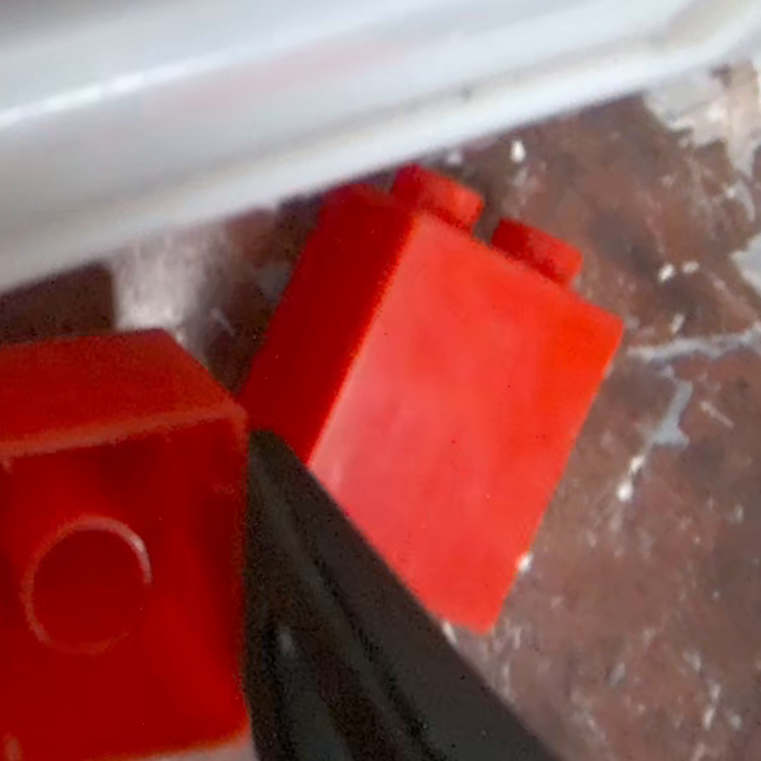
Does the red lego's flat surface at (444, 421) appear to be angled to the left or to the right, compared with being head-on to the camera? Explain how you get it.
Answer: Normal (right, down, forward): (0.57, 0.39, -0.73)
Result: right
